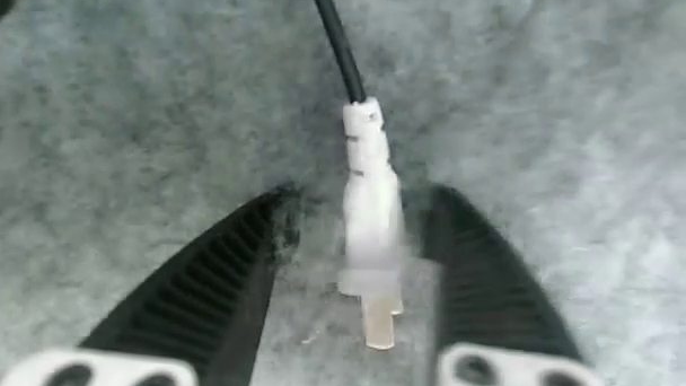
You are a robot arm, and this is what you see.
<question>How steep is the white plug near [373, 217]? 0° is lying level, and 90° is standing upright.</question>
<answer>9 degrees</answer>
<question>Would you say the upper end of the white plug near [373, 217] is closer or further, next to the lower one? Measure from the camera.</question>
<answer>closer</answer>
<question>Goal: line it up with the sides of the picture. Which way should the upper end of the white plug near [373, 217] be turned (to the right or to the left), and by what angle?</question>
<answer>turn it 4 degrees to the right</answer>
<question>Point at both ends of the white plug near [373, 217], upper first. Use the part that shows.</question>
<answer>[364, 99] and [383, 349]</answer>
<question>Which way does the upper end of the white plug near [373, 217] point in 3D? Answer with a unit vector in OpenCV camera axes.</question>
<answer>[-0.08, -0.94, -0.32]</answer>
